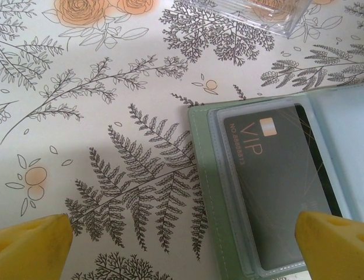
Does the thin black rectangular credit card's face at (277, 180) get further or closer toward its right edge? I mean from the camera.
Further.
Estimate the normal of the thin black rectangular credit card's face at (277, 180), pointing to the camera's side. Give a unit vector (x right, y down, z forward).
x=0.07, y=-0.25, z=-0.97
